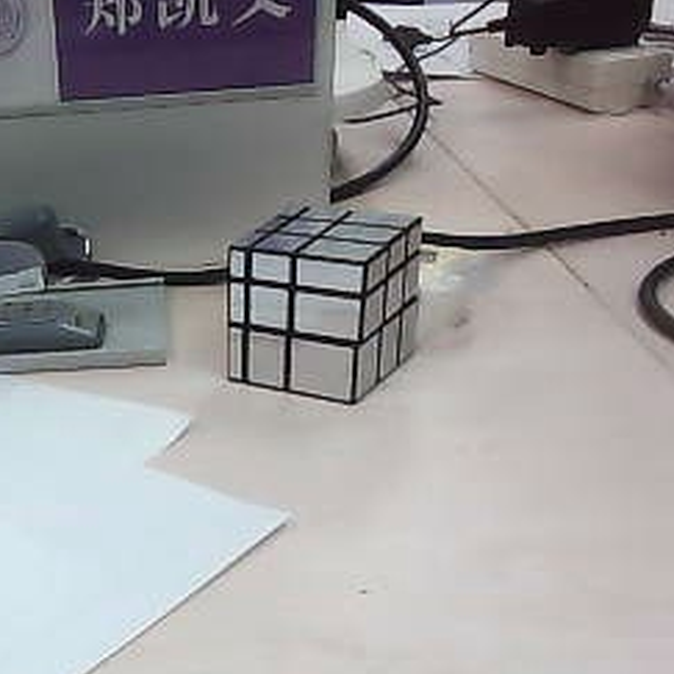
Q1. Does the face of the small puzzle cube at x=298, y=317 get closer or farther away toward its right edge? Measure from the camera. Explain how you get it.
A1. Normal (right, down, forward): [-0.40, 0.33, -0.86]
Result: closer

